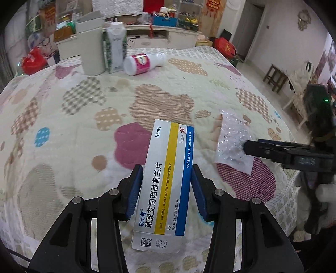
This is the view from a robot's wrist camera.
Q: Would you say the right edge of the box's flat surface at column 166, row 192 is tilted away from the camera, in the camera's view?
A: yes
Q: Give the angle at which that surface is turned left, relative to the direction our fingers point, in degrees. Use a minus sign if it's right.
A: -11
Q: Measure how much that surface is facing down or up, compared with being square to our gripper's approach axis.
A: 43° up
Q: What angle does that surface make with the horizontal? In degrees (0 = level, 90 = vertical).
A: 7°
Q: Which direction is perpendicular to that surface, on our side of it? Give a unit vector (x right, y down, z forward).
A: [0.17, -0.46, -0.87]
